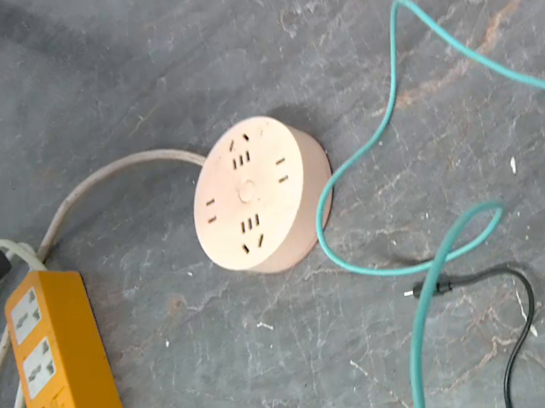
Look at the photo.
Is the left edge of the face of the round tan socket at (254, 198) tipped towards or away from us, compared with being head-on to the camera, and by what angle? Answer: 50 deg away
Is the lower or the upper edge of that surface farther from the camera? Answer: upper
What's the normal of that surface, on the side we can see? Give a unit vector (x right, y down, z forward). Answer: x=-0.73, y=-0.19, z=-0.66
